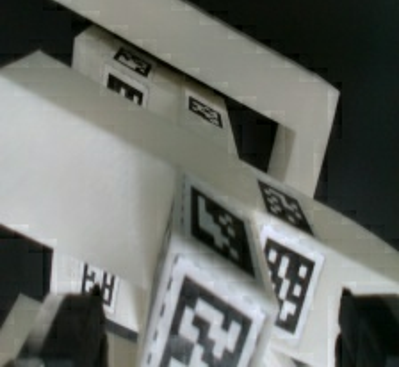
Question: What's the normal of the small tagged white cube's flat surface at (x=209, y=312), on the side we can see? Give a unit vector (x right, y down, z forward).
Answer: [0.03, 0.36, -0.93]

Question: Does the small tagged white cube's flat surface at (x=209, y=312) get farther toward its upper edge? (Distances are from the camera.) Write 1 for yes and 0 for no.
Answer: 0

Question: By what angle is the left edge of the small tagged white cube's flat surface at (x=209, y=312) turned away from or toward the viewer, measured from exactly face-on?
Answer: toward the viewer by 4 degrees

